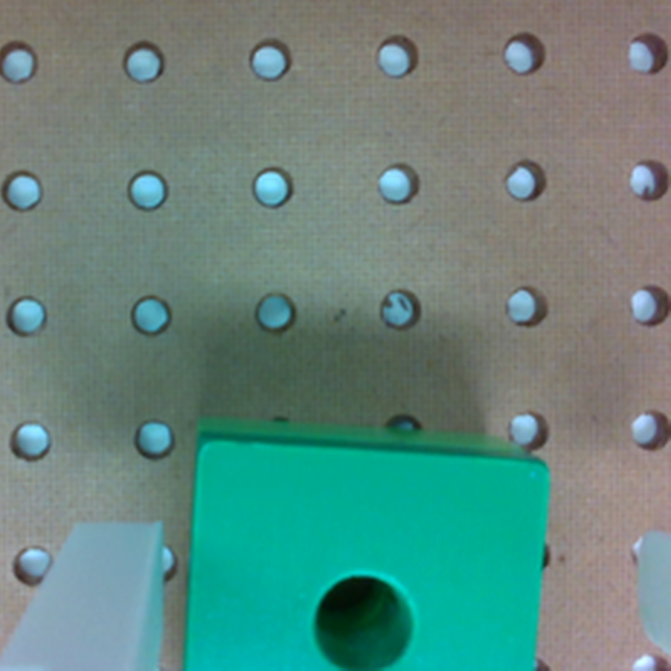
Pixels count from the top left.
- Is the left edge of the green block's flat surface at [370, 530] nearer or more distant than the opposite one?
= nearer
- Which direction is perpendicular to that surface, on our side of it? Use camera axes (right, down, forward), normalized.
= [0.16, 0.06, -0.99]
